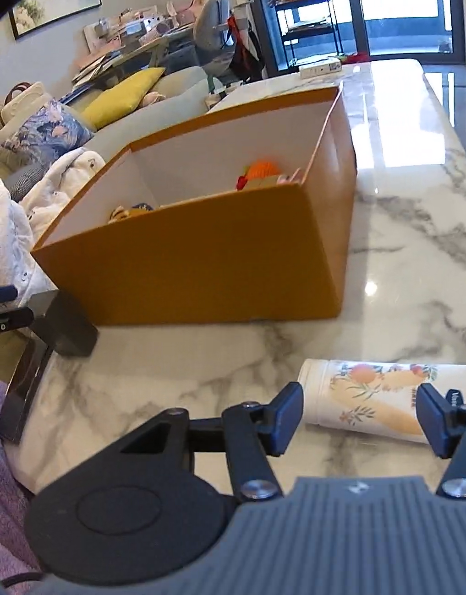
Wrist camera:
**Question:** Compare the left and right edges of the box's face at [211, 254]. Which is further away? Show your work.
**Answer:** Normal (right, down, forward): (-0.27, 0.77, -0.58)
Result: The left edge.

